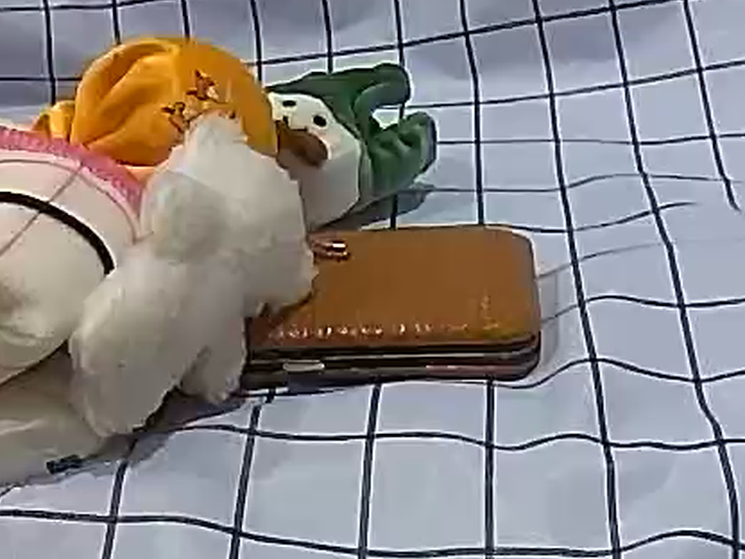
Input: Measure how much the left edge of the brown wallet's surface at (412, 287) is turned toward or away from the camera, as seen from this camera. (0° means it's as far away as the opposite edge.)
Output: Away by 1 deg.
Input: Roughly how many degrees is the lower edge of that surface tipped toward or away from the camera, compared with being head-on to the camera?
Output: Toward by 59 deg.
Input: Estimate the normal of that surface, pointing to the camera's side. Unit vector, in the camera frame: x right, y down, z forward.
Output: x=-0.03, y=-0.86, z=-0.52
